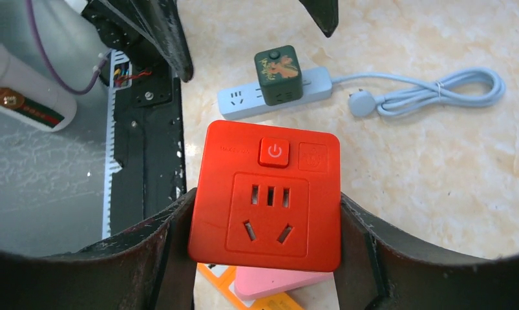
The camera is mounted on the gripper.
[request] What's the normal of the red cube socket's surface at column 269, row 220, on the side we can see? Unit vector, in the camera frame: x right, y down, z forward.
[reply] (0.05, -0.36, -0.93)
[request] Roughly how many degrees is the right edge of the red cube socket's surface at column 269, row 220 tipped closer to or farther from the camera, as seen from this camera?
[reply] 5 degrees farther
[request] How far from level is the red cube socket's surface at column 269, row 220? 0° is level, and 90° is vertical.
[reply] 13 degrees
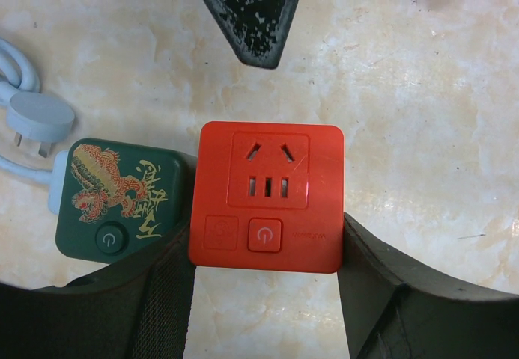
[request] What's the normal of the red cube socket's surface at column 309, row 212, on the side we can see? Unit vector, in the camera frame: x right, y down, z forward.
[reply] (-0.08, -0.23, -0.97)
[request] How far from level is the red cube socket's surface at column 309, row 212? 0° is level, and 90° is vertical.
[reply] 12 degrees
